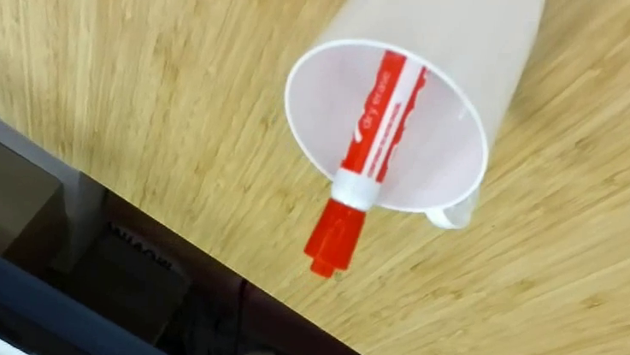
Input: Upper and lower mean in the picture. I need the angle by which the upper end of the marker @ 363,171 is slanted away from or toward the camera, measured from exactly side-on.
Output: Toward the camera by 7°
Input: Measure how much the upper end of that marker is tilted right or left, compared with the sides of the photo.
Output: Right by 22°
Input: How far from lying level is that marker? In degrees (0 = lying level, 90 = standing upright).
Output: 44°
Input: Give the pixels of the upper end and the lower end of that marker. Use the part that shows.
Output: 409,58 and 321,275
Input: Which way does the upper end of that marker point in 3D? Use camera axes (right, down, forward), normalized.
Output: [0.36, -0.92, -0.16]
